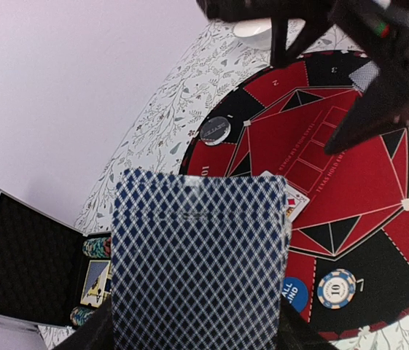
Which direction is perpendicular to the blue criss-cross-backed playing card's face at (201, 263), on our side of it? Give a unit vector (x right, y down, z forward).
x=-0.02, y=-0.18, z=-0.98
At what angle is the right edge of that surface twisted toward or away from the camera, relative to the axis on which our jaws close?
Toward by 3°.
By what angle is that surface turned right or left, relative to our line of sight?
Left by 2°.
